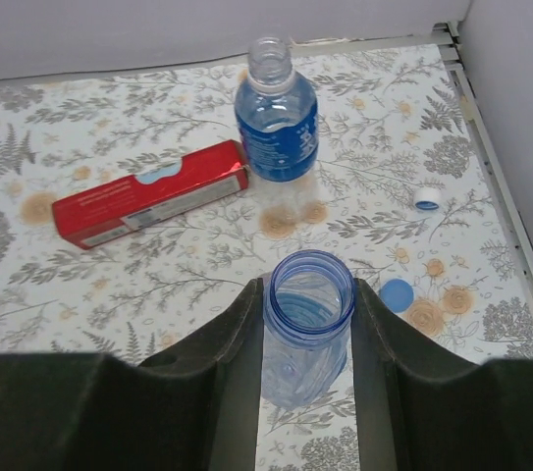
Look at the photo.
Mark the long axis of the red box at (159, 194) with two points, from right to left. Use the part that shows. (246, 159) and (59, 234)
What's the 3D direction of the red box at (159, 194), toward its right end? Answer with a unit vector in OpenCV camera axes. x=0.92, y=-0.39, z=0.03
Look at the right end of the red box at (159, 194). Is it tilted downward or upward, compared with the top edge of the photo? upward
